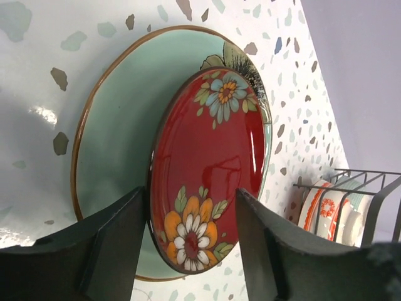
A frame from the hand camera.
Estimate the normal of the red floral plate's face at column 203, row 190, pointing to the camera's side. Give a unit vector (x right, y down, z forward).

x=0.73, y=0.00, z=-0.68

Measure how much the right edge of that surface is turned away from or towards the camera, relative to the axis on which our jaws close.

47 deg away from the camera.

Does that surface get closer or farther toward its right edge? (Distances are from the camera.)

Farther.

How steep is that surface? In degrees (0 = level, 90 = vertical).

10 deg.

